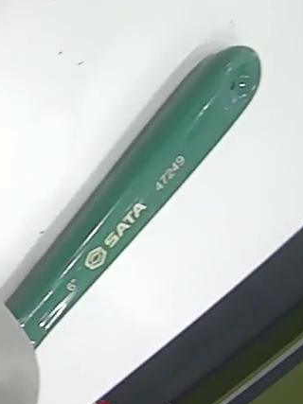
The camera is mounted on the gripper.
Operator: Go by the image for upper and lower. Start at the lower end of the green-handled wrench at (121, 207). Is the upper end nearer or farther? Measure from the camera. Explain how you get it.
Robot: Ends: upper (252, 50); lower (16, 328)
Axis, lower to upper (right, down, forward): x=0.60, y=-0.77, z=0.20
Result: Farther.
